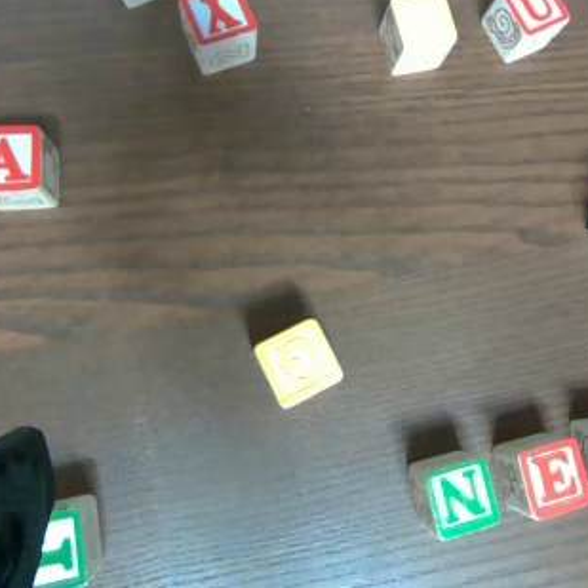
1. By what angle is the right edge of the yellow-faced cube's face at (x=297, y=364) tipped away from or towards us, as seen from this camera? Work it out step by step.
Normal (right, down, forward): (0.08, -0.12, -0.99)
Result: 5° away from us.
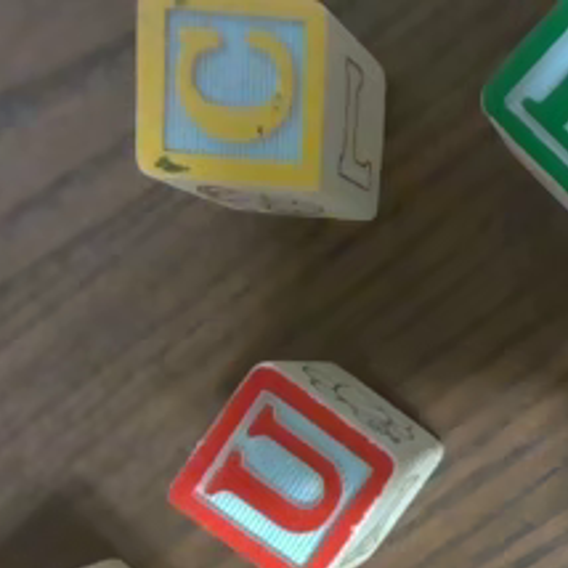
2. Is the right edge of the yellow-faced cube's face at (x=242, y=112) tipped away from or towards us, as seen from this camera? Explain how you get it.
Normal (right, down, forward): (-0.29, 0.01, -0.96)
Result: Towards us.
